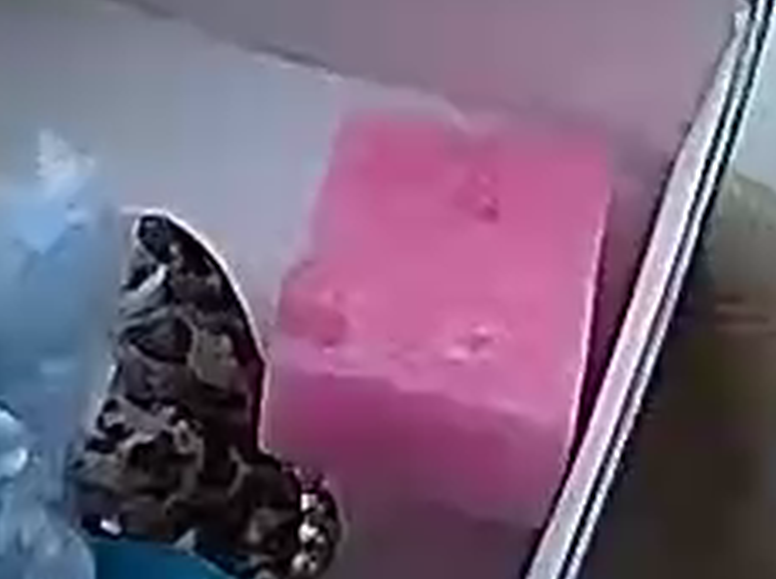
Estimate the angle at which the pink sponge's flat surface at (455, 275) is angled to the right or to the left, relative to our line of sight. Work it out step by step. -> Normal (right, down, forward): (0.04, -0.71, -0.70)
Result: 5° right
